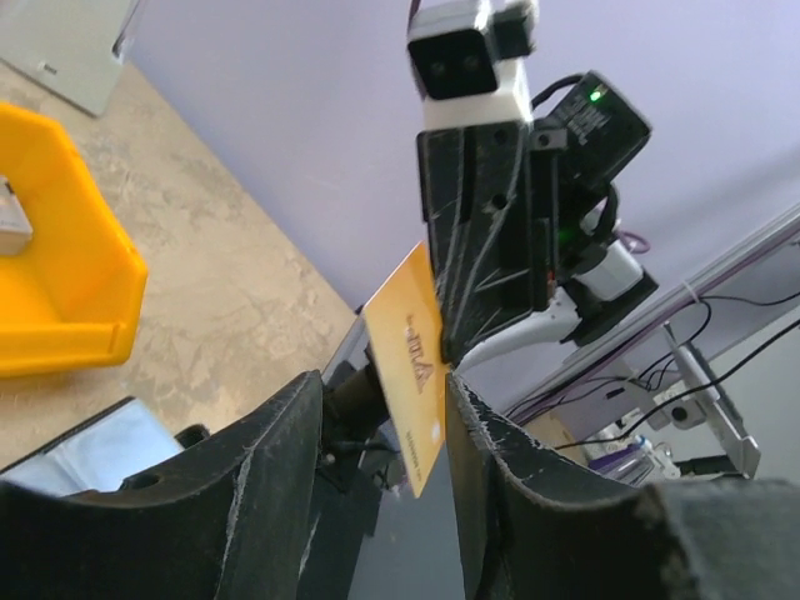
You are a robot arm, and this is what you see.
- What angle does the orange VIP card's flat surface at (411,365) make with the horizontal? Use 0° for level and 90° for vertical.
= 37°.
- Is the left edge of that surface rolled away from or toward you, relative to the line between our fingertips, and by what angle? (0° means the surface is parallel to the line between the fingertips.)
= Toward me by 64°.
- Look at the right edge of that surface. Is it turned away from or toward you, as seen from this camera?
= Away from me.
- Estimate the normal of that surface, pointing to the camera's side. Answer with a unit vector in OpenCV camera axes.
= x=0.90, y=-0.02, z=-0.44
